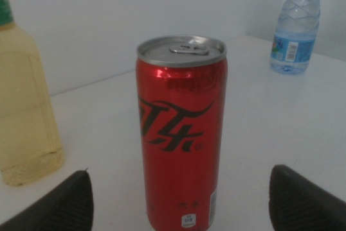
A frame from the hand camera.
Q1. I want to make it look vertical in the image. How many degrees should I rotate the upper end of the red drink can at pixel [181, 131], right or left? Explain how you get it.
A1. Ends: upper [181, 35]; lower [181, 230]
Result: 0 degrees

